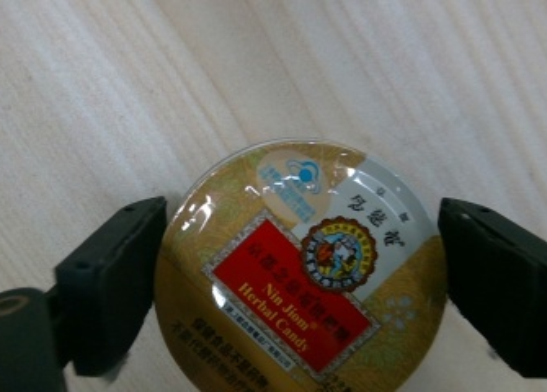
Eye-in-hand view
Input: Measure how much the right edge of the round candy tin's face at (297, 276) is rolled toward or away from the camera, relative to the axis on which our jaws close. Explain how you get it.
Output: Normal (right, down, forward): x=0.06, y=0.09, z=-0.99
Line between the fingertips: x=1.00, y=0.01, z=0.01
Result: 3 deg away.
